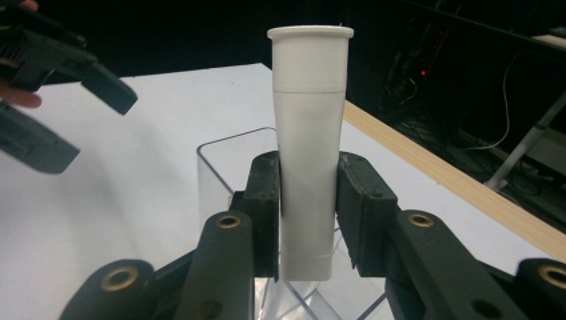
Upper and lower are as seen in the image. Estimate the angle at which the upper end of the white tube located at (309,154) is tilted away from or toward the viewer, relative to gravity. Away by 16°
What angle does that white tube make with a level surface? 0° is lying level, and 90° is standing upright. 69°
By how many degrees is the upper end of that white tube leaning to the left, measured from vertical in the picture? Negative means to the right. -1
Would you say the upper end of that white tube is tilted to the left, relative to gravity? Yep
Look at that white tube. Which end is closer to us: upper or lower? Upper
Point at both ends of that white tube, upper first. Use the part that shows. (310,26) and (308,281)
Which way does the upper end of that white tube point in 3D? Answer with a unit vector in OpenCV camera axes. x=-0.02, y=-0.95, z=-0.32
